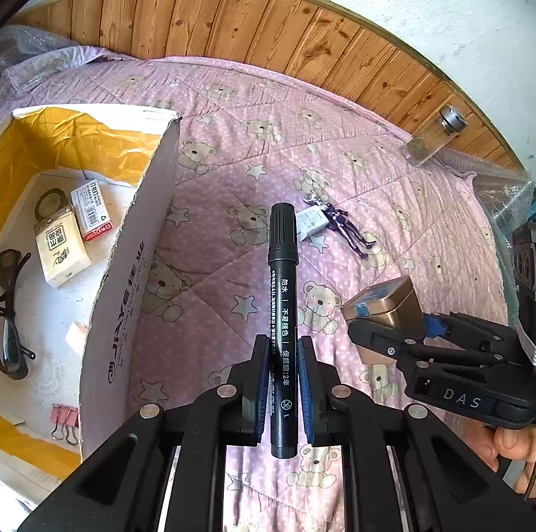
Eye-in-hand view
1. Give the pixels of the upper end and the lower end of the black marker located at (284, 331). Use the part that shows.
(282, 202) and (285, 458)
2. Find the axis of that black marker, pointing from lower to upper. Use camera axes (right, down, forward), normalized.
x=0.01, y=-0.96, z=0.29
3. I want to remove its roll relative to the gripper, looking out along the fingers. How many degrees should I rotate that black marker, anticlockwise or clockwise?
Turn it 1 degree clockwise.
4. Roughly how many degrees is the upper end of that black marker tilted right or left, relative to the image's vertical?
1 degree left.
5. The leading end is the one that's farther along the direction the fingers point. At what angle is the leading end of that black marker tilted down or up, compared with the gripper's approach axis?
61 degrees up.
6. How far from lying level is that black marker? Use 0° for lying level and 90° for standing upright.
5 degrees.
